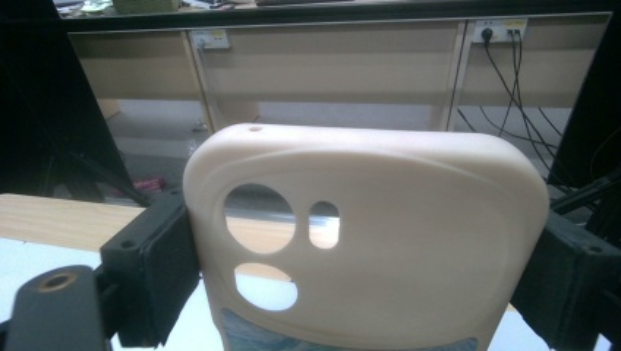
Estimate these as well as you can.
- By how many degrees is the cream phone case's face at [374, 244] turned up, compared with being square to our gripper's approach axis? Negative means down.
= -3
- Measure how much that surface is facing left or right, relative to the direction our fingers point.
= left by 9°
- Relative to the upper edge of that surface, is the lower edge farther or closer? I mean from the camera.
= farther
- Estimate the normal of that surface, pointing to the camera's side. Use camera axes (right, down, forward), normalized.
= [-0.15, 0.35, -0.93]
